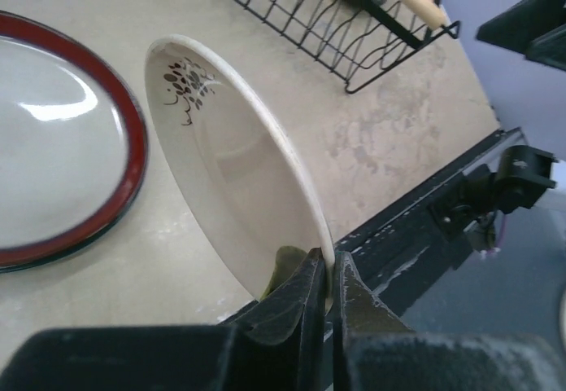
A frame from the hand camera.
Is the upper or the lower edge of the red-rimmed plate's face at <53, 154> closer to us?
lower
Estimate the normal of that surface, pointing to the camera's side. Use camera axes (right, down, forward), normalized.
[0.43, -0.23, -0.87]
